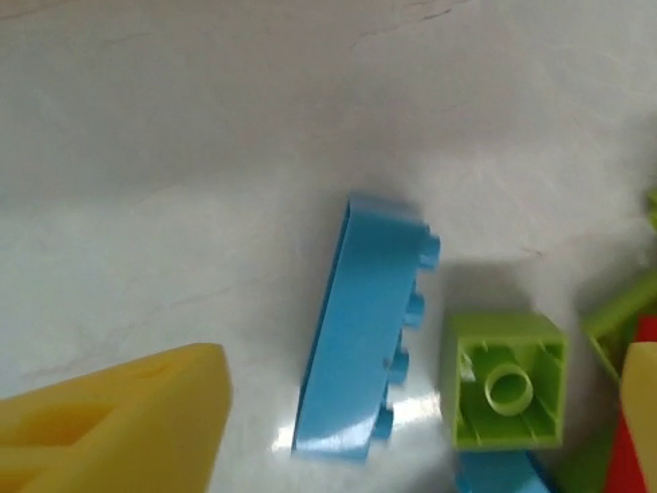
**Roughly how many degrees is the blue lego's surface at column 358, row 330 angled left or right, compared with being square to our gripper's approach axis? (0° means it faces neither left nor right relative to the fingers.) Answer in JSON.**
{"direction": "right", "degrees": 8}

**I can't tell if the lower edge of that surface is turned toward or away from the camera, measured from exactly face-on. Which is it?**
Away

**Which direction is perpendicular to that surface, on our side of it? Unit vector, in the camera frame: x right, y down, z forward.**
[-0.05, 0.24, -0.97]

